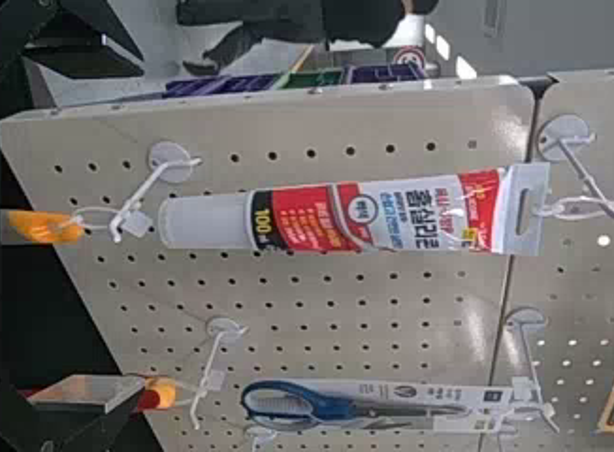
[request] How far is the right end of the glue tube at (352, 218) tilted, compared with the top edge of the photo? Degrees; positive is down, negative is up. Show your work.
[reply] Ends: right (550, 209); left (159, 226)
Result: -3
